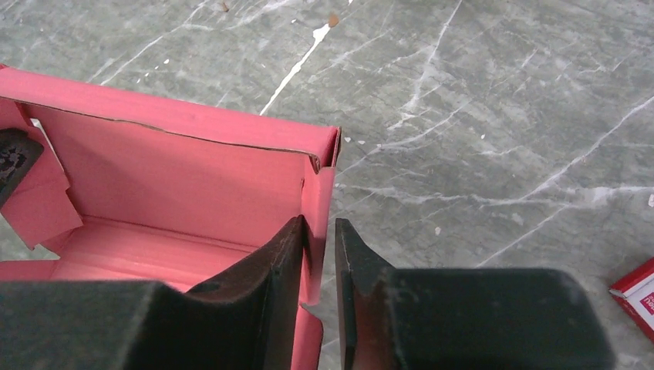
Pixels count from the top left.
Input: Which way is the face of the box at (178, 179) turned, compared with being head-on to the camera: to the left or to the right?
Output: To the left.
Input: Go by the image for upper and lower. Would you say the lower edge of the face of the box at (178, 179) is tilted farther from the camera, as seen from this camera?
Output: Yes.
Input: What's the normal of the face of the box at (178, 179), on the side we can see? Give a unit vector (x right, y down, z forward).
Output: x=-0.13, y=0.60, z=-0.79
